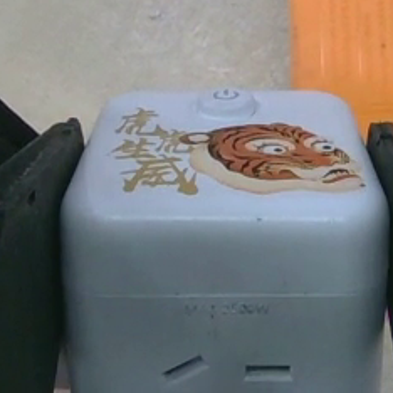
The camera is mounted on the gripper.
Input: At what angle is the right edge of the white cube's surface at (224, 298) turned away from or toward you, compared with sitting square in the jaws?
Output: 0°
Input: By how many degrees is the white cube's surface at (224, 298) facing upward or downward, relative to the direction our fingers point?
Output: 36° up
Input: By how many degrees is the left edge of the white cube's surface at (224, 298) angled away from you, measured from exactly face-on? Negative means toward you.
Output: 0
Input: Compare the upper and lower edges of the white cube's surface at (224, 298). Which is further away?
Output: lower
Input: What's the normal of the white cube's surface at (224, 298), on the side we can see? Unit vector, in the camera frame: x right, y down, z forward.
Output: [-0.04, 0.44, -0.90]
